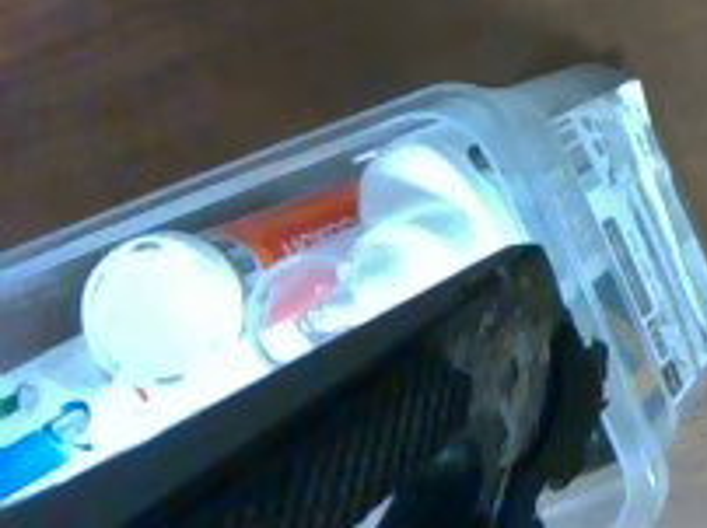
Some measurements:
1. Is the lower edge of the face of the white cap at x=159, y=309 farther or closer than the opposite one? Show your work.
Normal (right, down, forward): (-0.56, 0.27, -0.78)
Result: Farther.
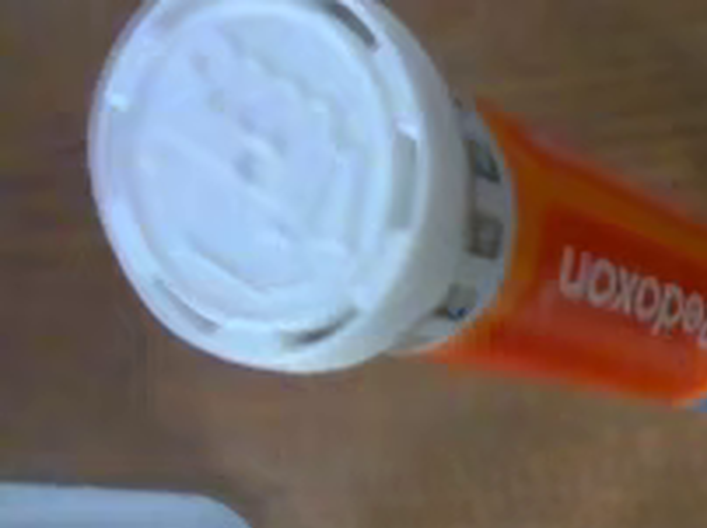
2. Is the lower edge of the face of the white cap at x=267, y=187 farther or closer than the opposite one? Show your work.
Normal (right, down, forward): (-0.64, -0.17, -0.75)
Result: Closer.
